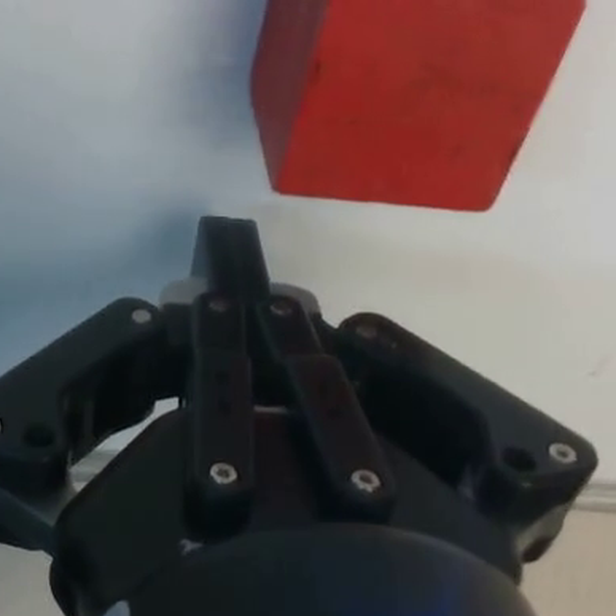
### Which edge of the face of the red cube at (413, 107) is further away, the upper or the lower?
The lower edge

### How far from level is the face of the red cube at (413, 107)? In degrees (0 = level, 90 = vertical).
2°

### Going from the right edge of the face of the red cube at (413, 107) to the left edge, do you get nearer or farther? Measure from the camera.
Nearer

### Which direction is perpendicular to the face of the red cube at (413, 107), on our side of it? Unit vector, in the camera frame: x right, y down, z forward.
(0.11, 0.64, -0.76)

